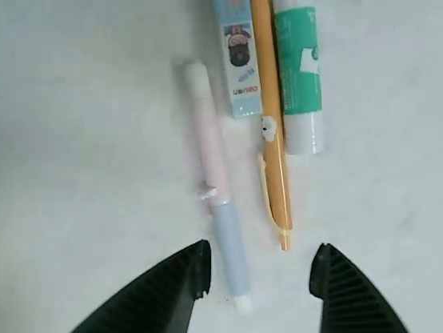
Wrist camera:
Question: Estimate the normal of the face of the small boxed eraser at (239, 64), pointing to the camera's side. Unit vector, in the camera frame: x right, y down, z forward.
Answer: (0.07, 0.15, -0.99)

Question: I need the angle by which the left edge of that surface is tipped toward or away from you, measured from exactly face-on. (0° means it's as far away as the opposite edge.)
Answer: toward by 7°

